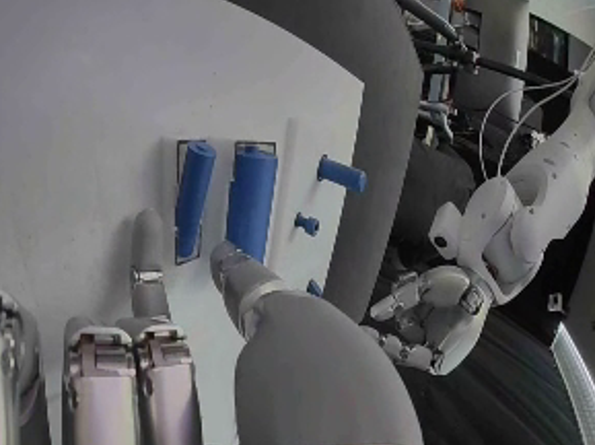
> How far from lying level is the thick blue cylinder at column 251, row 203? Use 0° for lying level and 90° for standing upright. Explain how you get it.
Ends: lower column 244, row 256; upper column 257, row 149
Axis, upper to lower (right, down, forward): (-0.22, 0.93, 0.30)
Up: (0.84, 0.29, -0.45)
Result: 3 deg
